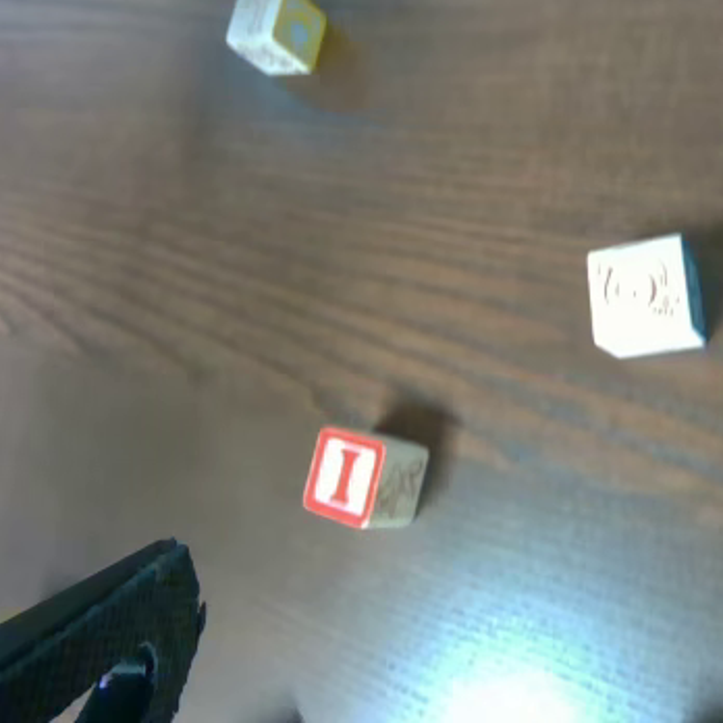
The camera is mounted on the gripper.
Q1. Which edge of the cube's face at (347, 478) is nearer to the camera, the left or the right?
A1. the right edge

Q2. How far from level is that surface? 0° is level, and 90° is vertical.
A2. 1°

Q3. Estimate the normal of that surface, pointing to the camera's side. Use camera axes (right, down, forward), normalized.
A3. x=-0.60, y=-0.19, z=-0.78

